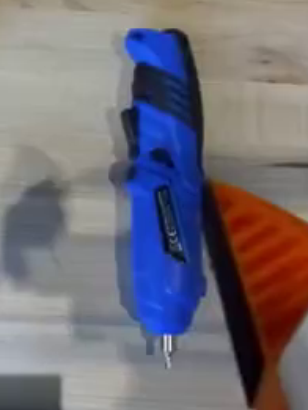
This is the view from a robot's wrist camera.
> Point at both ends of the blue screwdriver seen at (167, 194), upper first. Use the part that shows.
(163, 27) and (171, 366)
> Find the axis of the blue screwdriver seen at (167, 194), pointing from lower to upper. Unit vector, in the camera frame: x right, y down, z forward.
x=-0.01, y=-1.00, z=0.04
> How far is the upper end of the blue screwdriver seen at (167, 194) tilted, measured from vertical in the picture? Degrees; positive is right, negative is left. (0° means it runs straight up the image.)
-1
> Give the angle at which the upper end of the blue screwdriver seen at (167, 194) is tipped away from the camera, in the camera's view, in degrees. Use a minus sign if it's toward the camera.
3
